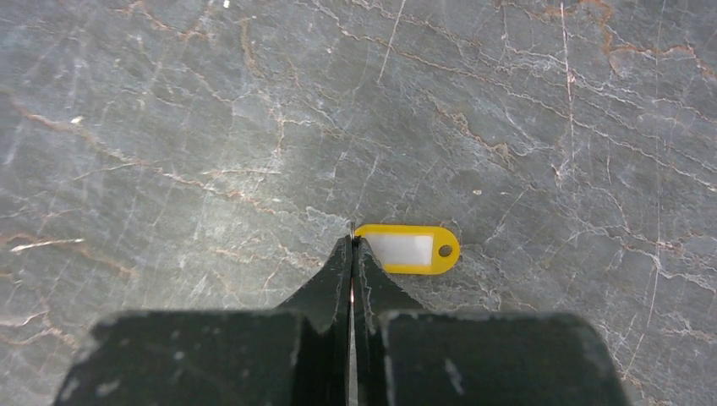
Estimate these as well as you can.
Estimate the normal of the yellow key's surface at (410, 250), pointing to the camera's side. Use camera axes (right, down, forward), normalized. (-0.04, 0.01, -1.00)
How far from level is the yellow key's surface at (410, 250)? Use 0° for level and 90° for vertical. 4 degrees.
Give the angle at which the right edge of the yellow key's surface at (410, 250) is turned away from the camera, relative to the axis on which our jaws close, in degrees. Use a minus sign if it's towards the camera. -2
